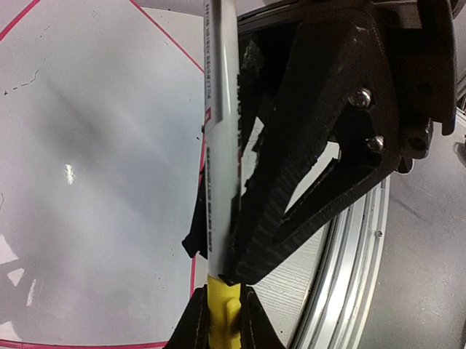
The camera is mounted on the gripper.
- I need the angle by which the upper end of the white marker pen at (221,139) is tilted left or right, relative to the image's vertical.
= 0°
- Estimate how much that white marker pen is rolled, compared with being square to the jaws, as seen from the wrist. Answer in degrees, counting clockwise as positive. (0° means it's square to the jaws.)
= 1
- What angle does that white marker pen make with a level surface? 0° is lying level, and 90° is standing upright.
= 36°
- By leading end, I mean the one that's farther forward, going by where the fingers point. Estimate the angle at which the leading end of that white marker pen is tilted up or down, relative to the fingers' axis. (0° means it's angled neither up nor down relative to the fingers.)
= 73° up
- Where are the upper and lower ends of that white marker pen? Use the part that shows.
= (222,0) and (221,278)
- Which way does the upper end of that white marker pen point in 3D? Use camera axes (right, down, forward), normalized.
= [0.01, -0.99, -0.16]
